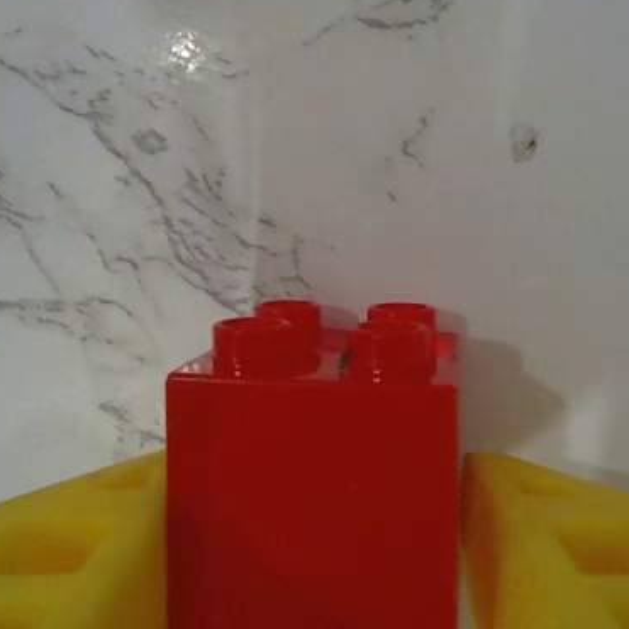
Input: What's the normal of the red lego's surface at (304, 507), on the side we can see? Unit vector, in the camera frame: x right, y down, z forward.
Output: (-0.21, 0.16, -0.97)
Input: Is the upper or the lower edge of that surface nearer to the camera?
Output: the upper edge
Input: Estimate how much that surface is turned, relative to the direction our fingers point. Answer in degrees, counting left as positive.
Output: 11
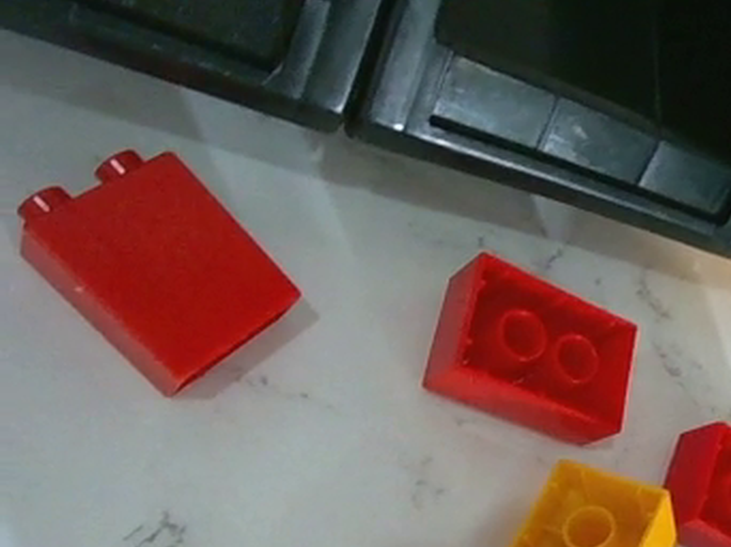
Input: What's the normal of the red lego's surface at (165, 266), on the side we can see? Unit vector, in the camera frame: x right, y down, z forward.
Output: (0.32, -0.34, -0.89)
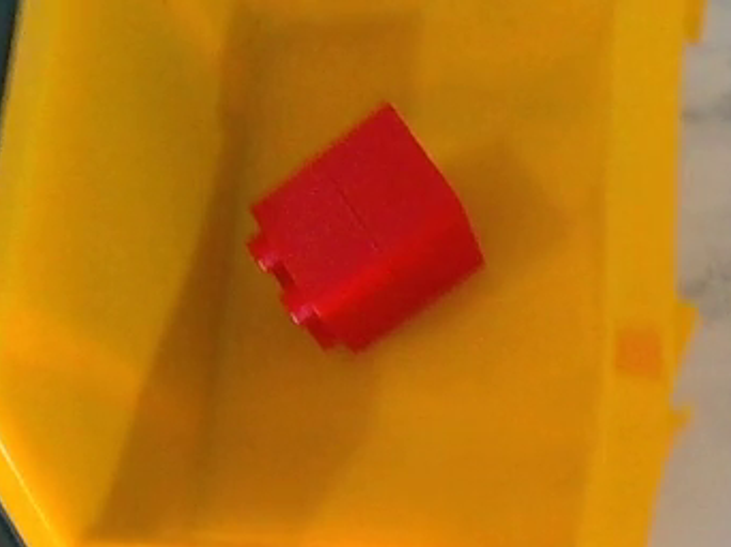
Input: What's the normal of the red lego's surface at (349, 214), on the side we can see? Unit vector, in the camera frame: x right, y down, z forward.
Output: (-0.28, -0.29, -0.91)
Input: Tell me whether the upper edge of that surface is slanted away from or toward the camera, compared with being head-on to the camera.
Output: away from the camera
